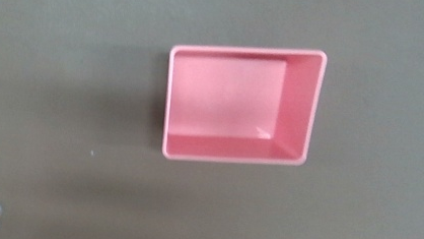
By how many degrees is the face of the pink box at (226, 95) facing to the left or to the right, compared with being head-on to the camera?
Right by 15°.
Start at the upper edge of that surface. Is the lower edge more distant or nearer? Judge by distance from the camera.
More distant.
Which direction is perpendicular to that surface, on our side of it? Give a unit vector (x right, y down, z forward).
(0.22, 0.21, -0.95)
